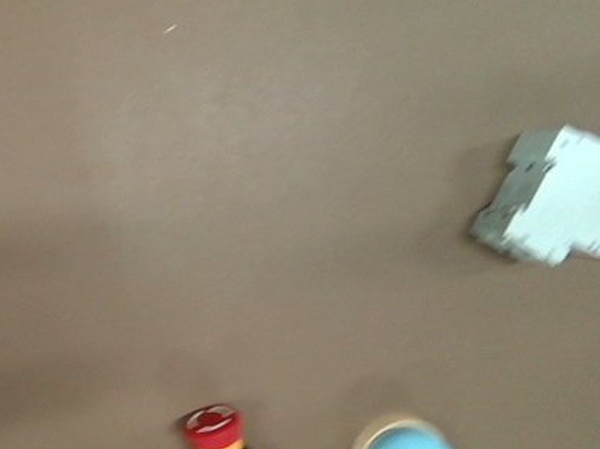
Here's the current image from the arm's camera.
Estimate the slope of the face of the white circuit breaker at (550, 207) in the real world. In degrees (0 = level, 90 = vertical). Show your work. Normal (right, down, forward): [0.32, 0.06, -0.94]
Up: [0.34, 0.07, -0.94]
Result: 1 degree.
